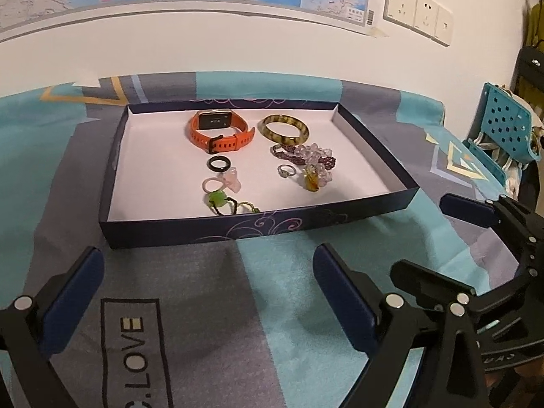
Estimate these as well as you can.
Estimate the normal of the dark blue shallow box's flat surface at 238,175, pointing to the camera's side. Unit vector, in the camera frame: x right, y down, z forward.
(0.21, -0.67, -0.71)
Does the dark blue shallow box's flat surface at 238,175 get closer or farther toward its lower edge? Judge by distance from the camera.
closer
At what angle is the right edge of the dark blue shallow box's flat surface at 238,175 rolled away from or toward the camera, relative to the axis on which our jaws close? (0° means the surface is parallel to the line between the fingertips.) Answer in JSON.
{"direction": "away", "degrees": 2}
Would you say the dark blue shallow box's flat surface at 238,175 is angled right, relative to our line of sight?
yes
